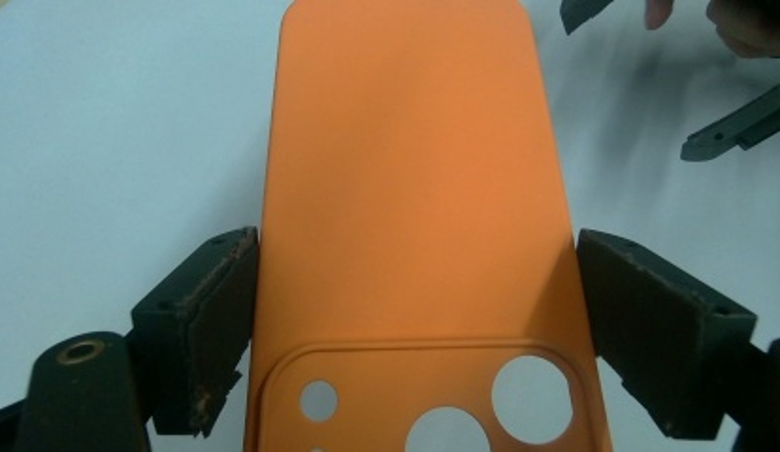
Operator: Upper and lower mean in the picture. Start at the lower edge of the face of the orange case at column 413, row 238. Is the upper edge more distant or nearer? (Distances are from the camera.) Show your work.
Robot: Normal (right, down, forward): [0.03, -0.37, -0.93]
Result: More distant
